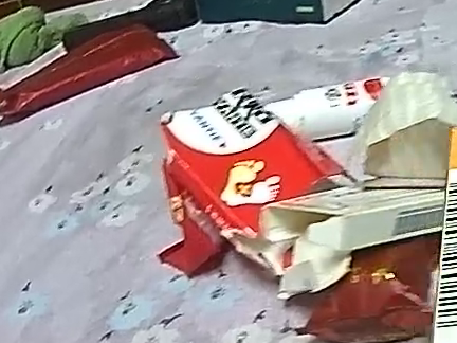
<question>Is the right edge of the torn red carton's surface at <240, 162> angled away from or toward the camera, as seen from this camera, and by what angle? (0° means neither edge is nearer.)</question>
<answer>4° away from the camera</answer>
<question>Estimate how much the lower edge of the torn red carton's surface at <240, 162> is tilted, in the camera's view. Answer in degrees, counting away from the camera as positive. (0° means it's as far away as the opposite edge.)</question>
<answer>-31</answer>
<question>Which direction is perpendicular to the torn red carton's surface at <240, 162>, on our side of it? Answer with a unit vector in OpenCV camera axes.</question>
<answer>(0.05, -0.50, -0.86)</answer>
